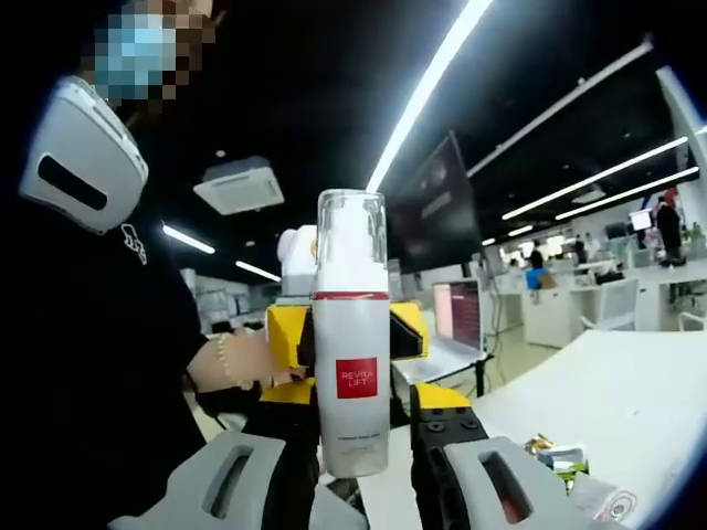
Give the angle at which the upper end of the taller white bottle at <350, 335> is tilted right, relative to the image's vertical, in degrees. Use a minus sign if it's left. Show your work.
Ends: upper <351, 190>; lower <354, 477>
Result: -1
